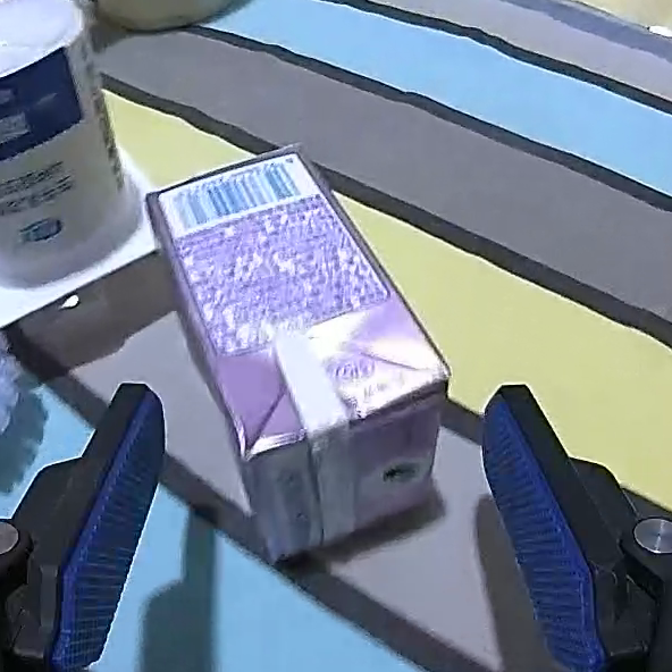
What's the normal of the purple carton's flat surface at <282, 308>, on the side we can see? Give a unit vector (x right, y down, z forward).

(-0.05, -0.58, -0.81)

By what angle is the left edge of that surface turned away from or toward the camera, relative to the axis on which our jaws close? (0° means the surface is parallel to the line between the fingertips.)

away from the camera by 4 degrees

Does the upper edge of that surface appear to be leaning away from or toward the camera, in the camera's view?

away from the camera

